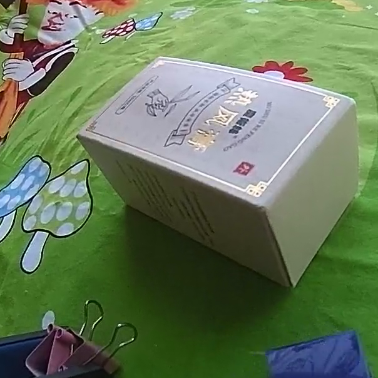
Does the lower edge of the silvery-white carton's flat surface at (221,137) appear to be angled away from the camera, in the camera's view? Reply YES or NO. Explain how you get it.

Normal (right, down, forward): [-0.37, -0.58, -0.73]
Result: NO

